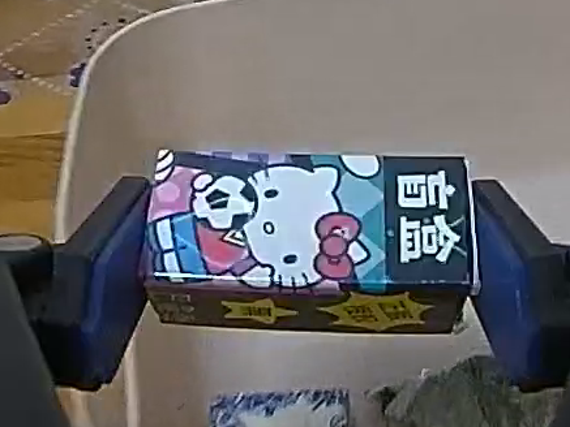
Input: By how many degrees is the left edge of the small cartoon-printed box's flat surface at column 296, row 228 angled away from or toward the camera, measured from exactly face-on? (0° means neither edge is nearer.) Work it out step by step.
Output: Normal (right, down, forward): (-0.01, -0.46, -0.89)
Result: 0°.
